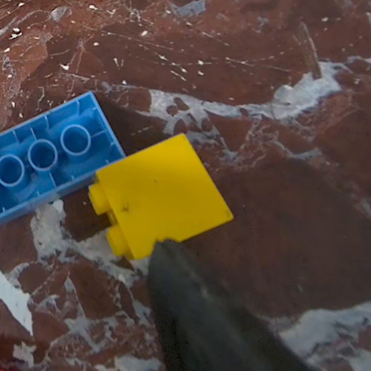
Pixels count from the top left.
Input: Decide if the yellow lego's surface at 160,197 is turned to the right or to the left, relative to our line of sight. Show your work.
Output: Normal (right, down, forward): (0.20, -0.17, -0.96)
Result: Right
